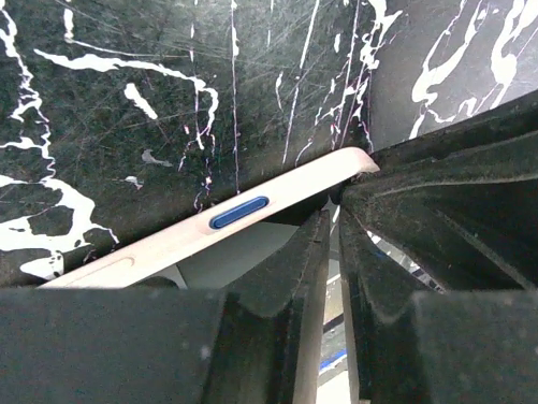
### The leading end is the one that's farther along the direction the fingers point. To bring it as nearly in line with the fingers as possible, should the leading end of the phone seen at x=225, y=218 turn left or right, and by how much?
turn it left by 56 degrees

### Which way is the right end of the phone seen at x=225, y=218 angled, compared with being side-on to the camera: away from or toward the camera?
away

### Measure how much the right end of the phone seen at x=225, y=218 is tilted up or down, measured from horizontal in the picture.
up by 25 degrees

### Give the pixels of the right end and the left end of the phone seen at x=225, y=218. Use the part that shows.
x=370, y=150 and x=48, y=302

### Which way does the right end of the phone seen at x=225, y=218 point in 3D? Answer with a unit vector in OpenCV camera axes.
x=0.88, y=-0.42, z=0.23

